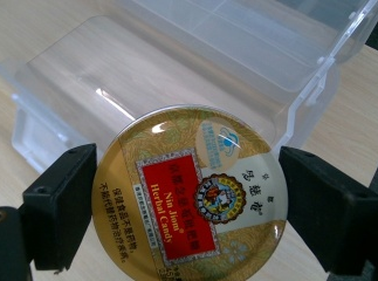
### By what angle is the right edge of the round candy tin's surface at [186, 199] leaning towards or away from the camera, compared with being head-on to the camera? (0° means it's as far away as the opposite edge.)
5 deg away from the camera

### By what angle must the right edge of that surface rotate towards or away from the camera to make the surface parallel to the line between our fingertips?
Turn it 2 deg away from the camera

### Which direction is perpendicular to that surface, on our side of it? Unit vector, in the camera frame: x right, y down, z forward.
x=0.09, y=-0.03, z=-1.00

